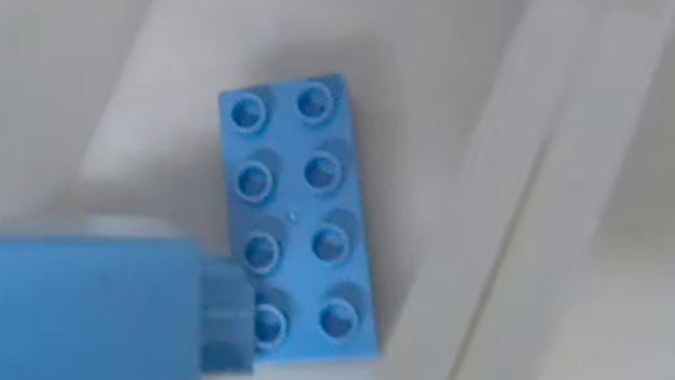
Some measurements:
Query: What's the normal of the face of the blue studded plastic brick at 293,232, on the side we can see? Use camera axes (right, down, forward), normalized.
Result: (-0.05, -0.16, -0.99)
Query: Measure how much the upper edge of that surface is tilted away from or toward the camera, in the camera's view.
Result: 7° away
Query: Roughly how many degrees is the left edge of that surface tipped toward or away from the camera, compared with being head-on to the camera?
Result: 6° away
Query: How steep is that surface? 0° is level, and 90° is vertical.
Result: 3°
